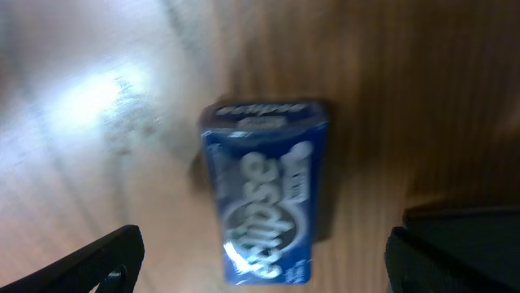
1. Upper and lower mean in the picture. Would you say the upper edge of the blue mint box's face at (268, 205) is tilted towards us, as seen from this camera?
Yes.
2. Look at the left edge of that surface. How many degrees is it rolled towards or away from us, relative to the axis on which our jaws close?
Away from us by 1 degree.
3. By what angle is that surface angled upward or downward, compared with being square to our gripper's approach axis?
Downward by 4 degrees.
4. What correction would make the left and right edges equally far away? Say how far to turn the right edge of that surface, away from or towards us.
0 degrees.
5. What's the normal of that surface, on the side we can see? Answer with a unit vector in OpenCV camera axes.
x=-0.02, y=0.50, z=-0.87
